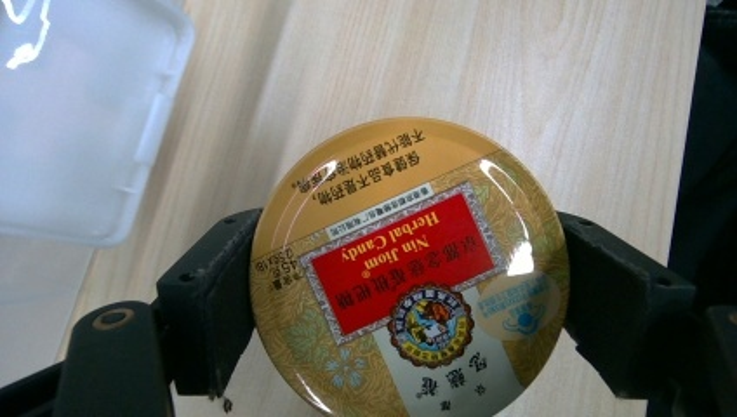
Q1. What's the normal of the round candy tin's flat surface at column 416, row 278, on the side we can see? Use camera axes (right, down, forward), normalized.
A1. [0.02, -0.04, -1.00]

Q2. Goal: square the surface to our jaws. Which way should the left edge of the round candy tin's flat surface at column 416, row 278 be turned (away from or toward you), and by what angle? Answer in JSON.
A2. {"turn": "away", "degrees": 1}

